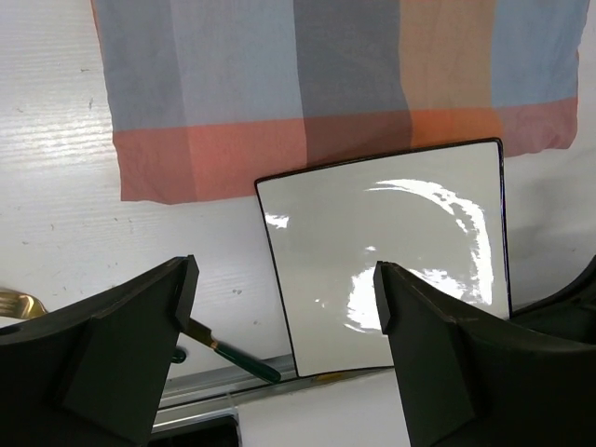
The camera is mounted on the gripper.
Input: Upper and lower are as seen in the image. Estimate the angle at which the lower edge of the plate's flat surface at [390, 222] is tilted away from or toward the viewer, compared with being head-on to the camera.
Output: away from the viewer by 22°
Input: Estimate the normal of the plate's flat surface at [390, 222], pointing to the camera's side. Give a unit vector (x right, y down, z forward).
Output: (-0.14, 0.38, -0.91)
